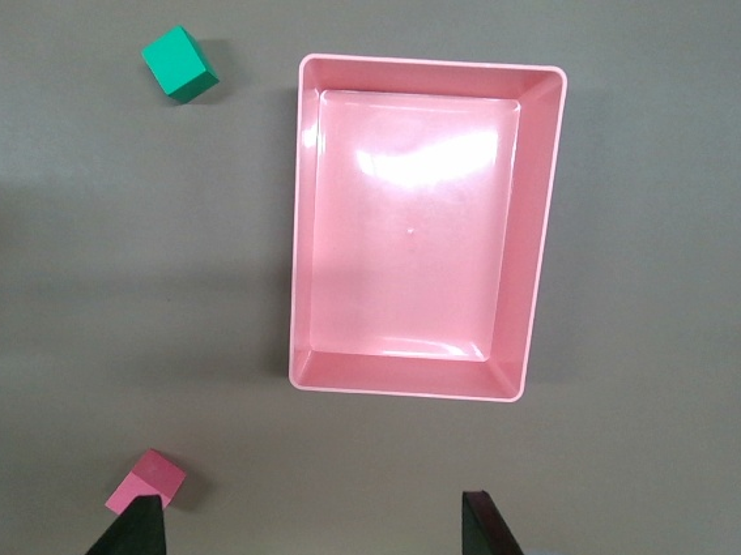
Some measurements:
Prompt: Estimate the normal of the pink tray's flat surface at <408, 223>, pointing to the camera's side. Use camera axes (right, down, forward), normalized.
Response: (0.00, 0.18, -0.98)

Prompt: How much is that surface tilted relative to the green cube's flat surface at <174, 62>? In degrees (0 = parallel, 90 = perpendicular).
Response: 1 deg

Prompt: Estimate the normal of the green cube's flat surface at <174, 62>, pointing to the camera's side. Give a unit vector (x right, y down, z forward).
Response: (-0.01, 0.20, -0.98)

